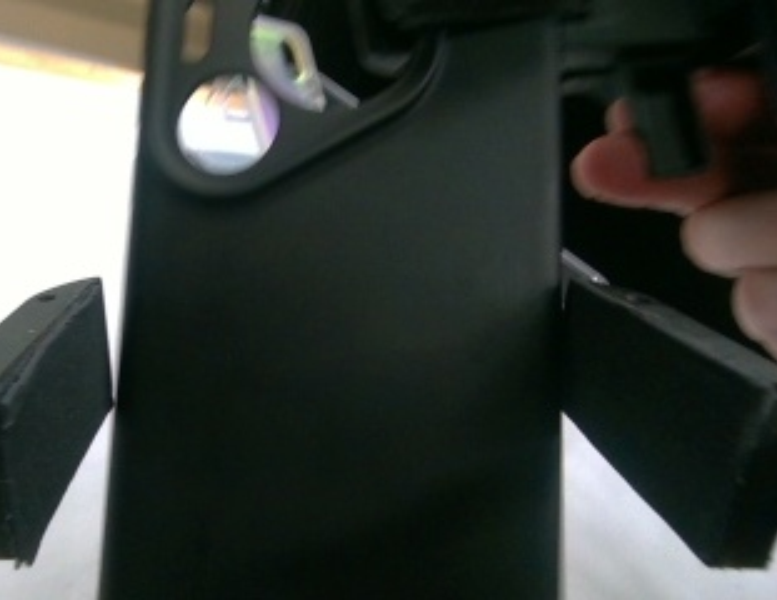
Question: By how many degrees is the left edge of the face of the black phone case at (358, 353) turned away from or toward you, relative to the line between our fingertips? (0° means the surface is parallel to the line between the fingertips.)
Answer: 1 deg away from me.

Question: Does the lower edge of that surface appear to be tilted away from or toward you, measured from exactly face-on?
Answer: Toward me.

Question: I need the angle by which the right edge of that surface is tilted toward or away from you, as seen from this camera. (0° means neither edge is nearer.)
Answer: 8 deg away from me.

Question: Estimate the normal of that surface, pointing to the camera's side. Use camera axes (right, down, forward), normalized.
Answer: (0.18, -0.33, -0.93)

